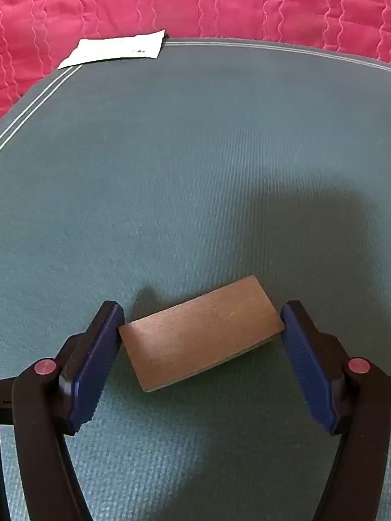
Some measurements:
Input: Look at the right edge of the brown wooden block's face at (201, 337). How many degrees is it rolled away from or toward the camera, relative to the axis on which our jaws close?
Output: 2° away from the camera
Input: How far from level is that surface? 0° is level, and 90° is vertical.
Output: 4°
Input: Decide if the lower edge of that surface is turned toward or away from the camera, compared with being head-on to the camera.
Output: Toward the camera
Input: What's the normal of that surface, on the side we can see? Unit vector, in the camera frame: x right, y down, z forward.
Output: x=0.02, y=-0.59, z=-0.81
